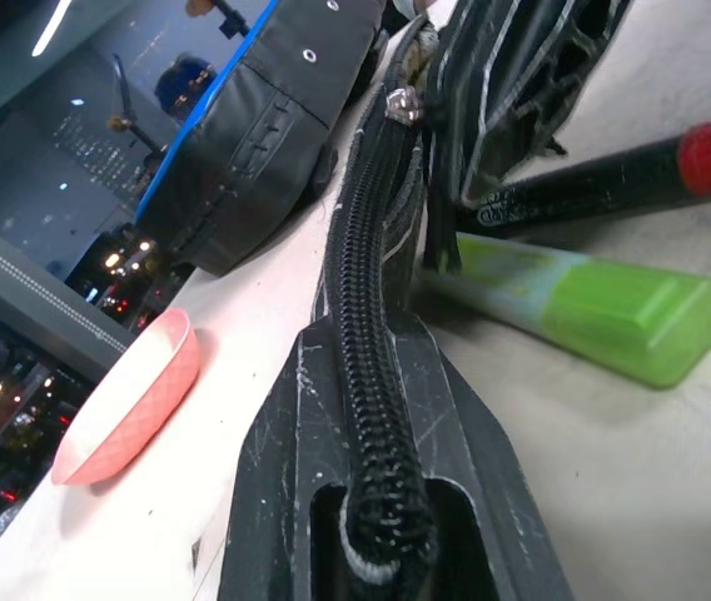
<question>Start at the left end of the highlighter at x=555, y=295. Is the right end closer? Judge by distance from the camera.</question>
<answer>yes</answer>
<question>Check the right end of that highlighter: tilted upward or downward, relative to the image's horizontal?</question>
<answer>downward</answer>
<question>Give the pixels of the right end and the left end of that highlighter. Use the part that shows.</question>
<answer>x=709, y=352 and x=431, y=250</answer>
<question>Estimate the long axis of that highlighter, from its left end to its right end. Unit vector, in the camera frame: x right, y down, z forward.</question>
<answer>[0.35, 0.27, -0.90]</answer>
